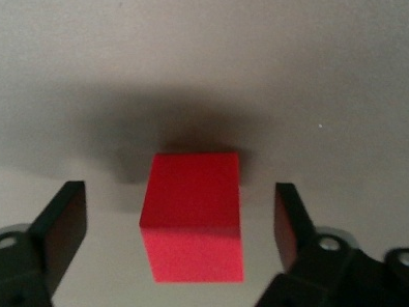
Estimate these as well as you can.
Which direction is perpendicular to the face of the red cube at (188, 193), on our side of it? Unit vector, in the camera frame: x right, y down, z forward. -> [-0.07, -0.72, -0.69]
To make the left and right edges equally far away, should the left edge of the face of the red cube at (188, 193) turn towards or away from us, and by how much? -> Turn it 7 degrees towards us
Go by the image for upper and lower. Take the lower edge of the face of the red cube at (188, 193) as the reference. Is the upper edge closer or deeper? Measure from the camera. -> Deeper
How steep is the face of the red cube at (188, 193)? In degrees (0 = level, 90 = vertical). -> 89 degrees
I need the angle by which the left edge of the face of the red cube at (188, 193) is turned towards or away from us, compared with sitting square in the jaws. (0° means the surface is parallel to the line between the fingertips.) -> 3 degrees away
